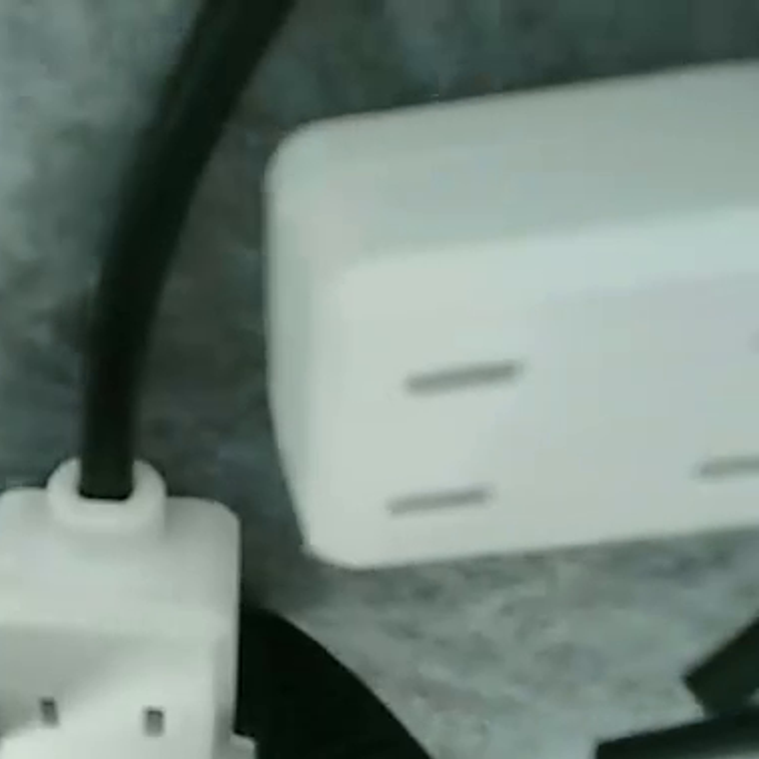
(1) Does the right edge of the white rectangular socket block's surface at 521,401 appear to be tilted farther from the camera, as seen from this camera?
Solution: Yep.
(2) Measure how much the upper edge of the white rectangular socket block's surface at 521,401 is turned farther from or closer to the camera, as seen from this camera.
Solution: 41° closer to the camera.
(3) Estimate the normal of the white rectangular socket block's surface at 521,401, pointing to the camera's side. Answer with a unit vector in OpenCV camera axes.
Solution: x=0.14, y=0.62, z=-0.77
